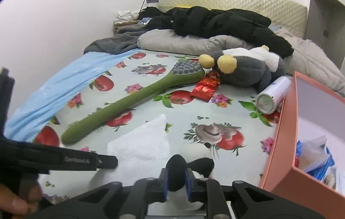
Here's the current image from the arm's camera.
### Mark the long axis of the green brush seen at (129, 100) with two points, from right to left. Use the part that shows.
(201, 65) and (62, 142)

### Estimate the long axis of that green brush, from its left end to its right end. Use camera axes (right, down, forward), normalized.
(0.73, -0.46, 0.51)

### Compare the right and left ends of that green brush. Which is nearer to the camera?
Left.

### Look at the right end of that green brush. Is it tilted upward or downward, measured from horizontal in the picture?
Up.

